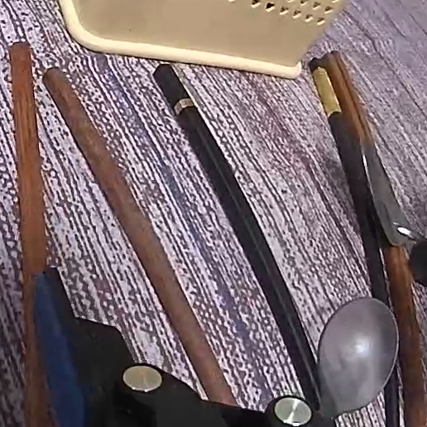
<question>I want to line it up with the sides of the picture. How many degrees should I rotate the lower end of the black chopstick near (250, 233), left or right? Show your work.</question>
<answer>Ends: lower (320, 408); upper (159, 66)
Result: Turn it left by 25°.</answer>
